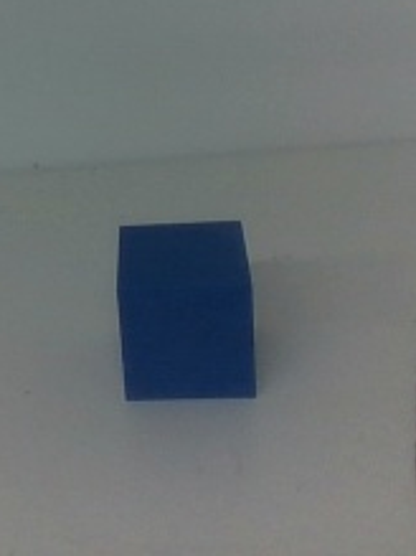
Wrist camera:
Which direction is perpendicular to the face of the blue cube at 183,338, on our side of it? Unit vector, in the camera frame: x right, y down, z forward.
[0.07, 0.53, -0.85]
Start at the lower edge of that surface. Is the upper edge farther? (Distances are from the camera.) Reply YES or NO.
NO
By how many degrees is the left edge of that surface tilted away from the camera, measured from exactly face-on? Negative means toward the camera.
-4
